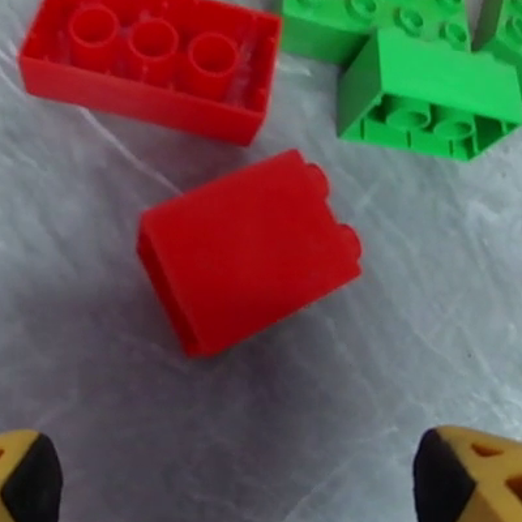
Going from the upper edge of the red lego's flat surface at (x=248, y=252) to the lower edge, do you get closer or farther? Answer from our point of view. Closer
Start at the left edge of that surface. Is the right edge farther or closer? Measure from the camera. Farther
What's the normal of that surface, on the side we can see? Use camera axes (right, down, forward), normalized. x=0.23, y=-0.18, z=-0.96
